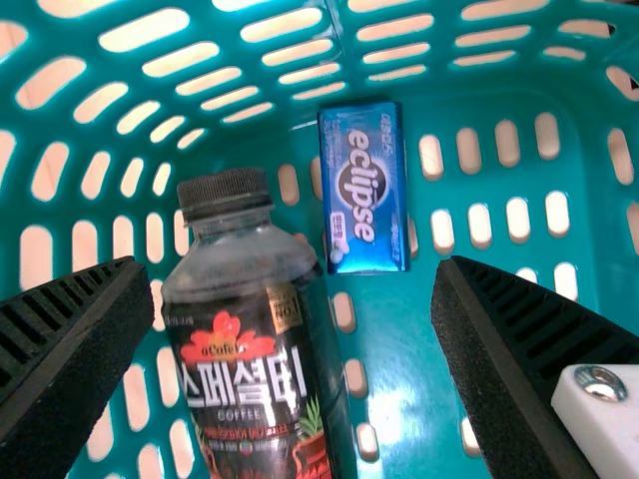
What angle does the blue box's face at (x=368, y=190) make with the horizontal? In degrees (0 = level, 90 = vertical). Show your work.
Normal (right, down, forward): (-0.18, 0.09, -0.98)
Up: (-0.18, 0.11, -0.98)
Result: 1°.
